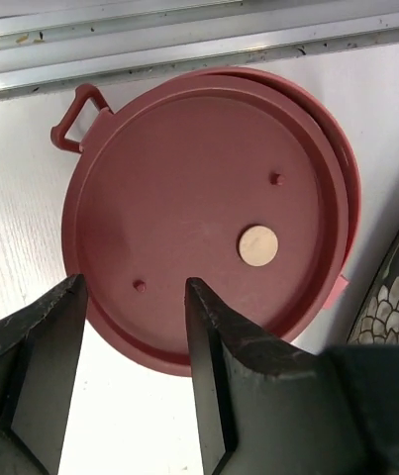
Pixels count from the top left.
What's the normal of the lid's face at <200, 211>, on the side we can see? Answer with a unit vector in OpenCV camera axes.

(0.28, 0.19, -0.94)

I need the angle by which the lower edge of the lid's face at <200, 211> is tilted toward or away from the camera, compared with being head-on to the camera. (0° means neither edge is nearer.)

Away from the camera by 7 degrees

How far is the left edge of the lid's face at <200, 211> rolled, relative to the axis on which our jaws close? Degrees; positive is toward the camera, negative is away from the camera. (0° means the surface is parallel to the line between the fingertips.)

9

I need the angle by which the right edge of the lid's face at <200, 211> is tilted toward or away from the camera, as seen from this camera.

Away from the camera by 17 degrees

